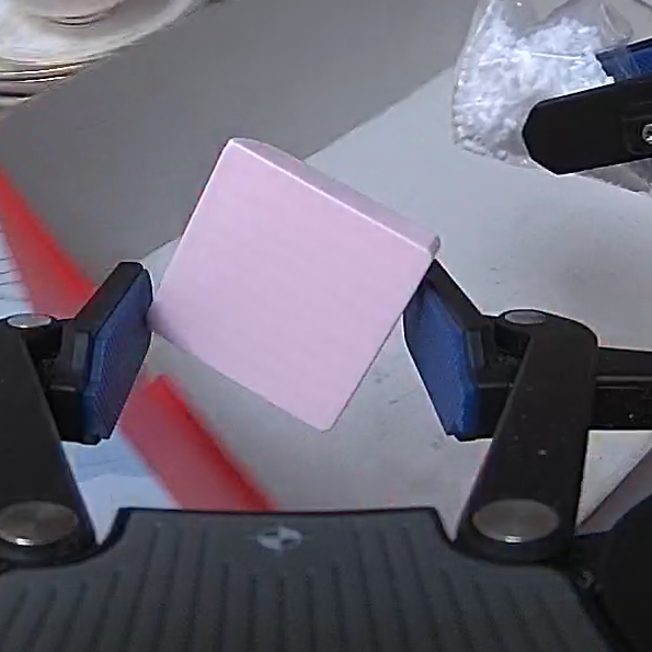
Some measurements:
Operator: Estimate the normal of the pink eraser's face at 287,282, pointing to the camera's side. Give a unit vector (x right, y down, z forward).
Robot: [-0.24, 0.26, -0.94]
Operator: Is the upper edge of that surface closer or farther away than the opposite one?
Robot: Closer.
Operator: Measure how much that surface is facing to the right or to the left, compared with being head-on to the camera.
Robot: Left by 17°.
